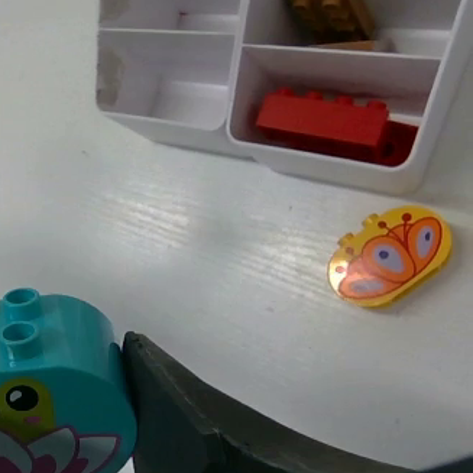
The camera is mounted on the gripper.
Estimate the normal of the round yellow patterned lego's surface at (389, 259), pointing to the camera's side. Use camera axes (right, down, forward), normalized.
[-0.31, -0.14, -0.94]
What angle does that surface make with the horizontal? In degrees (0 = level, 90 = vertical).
1 degree
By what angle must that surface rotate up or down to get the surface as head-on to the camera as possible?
turn it down by 6 degrees
